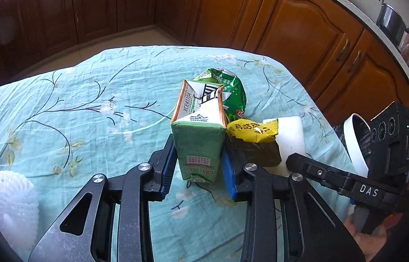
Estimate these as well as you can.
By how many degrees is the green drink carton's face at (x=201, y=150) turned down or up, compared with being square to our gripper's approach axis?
21° down
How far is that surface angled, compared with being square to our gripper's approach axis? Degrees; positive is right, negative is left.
-6
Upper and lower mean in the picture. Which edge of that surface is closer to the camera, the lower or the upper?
upper
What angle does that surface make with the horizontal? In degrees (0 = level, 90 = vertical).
80°
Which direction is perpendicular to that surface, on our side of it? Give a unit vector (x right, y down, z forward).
[-0.06, 0.74, -0.67]
